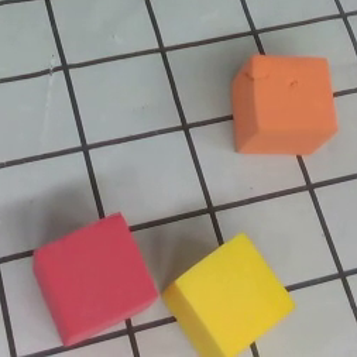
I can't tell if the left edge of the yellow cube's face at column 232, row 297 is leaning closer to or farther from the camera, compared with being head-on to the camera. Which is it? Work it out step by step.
Normal (right, down, forward): x=0.19, y=-0.26, z=-0.95
Result: Closer.
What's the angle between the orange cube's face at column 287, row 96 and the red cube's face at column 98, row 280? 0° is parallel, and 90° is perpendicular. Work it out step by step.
Normal (right, down, forward): x=0.18, y=-0.26, z=-0.95
Other normal: x=0.21, y=-0.23, z=-0.95
Result: 3°.
